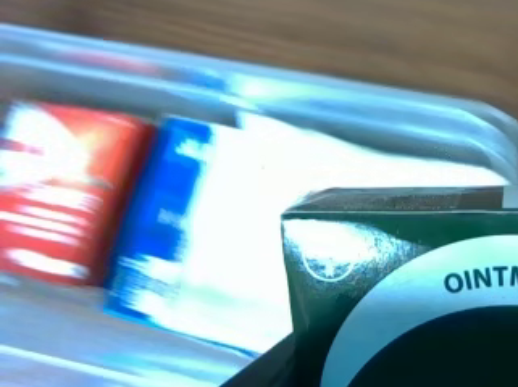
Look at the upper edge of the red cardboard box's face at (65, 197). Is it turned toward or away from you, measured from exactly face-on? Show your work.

Normal (right, down, forward): (-0.50, -0.21, -0.84)
Result: away from me

